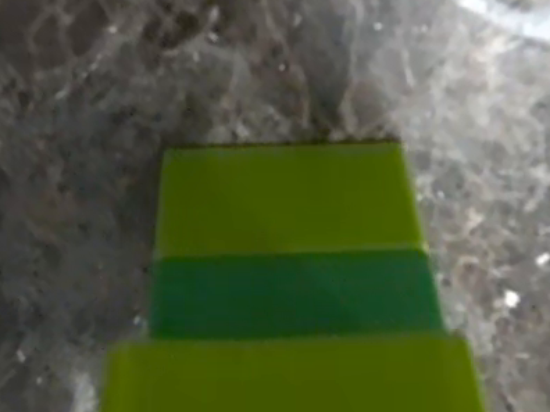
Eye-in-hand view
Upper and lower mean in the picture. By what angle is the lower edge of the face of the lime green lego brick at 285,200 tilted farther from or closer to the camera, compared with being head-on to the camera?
48 degrees closer.
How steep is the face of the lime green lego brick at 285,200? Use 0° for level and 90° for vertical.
90 degrees.
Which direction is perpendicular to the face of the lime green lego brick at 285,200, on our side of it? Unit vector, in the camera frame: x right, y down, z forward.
x=-0.02, y=-0.74, z=-0.67
